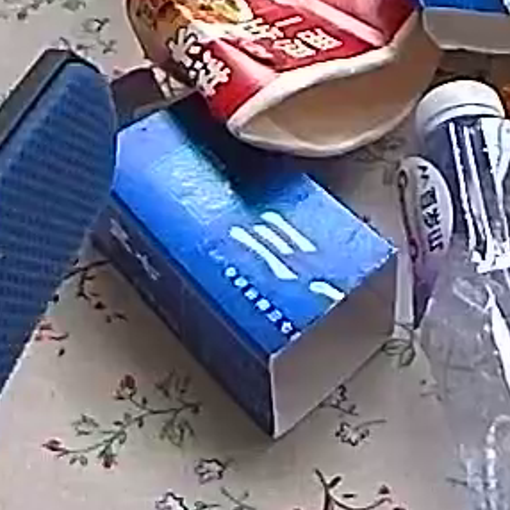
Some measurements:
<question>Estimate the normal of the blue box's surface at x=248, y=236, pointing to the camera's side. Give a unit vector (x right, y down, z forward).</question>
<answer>(-0.11, -0.58, -0.81)</answer>
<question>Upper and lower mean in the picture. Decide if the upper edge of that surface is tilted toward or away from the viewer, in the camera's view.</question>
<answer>Away</answer>
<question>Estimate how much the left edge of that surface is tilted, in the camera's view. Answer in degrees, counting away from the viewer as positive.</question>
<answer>8</answer>
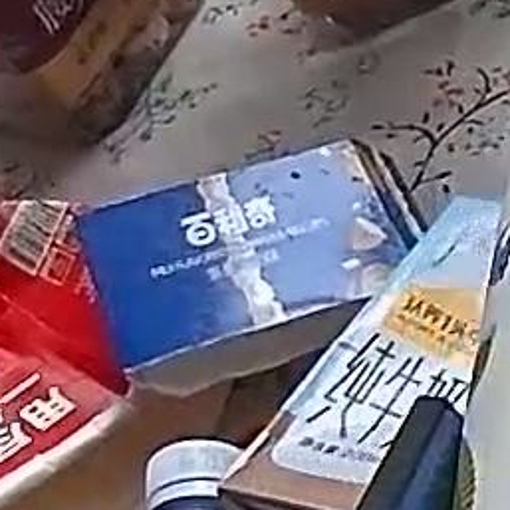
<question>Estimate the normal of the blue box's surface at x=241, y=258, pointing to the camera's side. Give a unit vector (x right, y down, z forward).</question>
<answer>(-0.02, -0.59, -0.81)</answer>
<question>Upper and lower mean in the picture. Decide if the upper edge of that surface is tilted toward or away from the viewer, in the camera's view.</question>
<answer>Away</answer>
